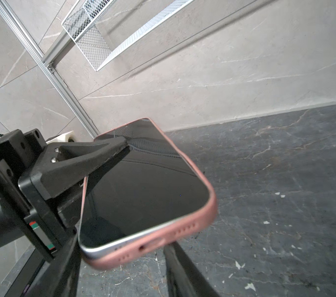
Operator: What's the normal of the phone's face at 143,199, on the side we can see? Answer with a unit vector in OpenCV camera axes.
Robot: (-0.24, -0.85, -0.48)
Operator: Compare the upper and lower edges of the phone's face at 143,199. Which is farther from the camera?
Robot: Upper
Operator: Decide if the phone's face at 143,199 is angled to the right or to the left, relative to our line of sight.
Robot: Left
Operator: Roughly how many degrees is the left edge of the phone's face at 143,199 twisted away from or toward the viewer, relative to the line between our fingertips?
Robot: 21° away
